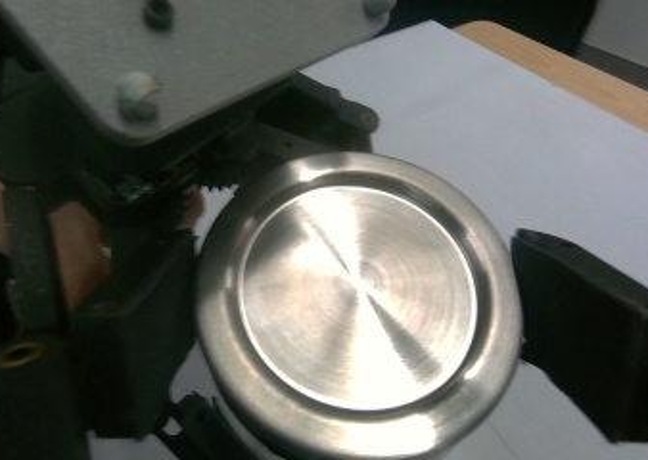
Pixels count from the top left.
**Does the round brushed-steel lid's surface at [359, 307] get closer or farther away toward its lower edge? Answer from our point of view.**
closer

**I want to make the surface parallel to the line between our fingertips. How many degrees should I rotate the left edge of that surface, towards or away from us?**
turn it away from us by 4 deg

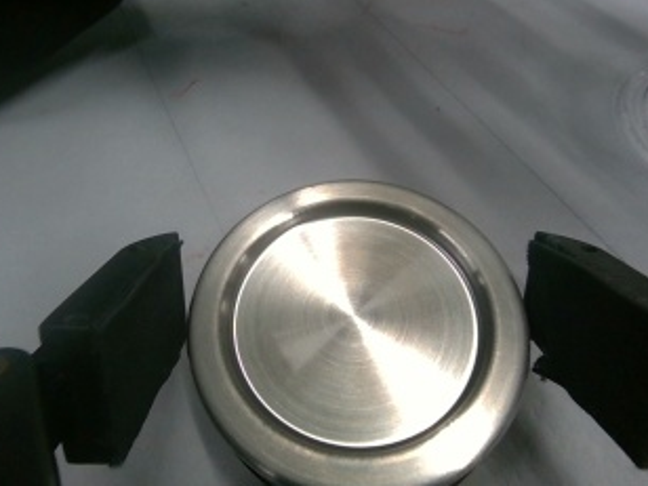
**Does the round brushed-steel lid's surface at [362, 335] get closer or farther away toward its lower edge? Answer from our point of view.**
closer

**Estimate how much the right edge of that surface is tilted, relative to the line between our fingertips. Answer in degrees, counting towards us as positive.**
5

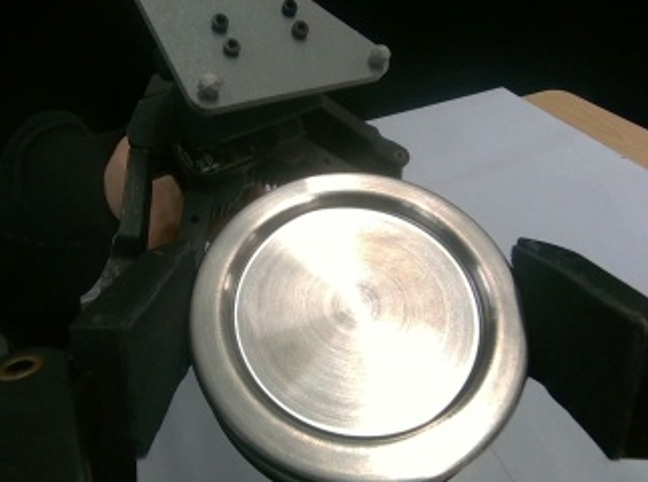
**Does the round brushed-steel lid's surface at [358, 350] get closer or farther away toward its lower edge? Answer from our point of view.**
closer

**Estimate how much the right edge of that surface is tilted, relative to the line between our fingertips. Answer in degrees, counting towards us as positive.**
1

